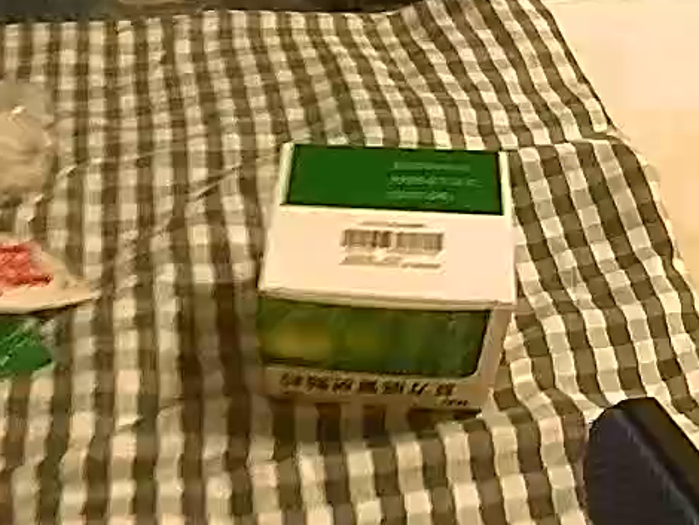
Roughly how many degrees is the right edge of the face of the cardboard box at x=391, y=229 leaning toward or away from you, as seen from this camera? 3 deg away from me
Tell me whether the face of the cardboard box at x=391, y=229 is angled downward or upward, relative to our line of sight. Upward
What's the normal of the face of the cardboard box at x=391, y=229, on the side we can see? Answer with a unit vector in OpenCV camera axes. x=0.01, y=-0.60, z=-0.80
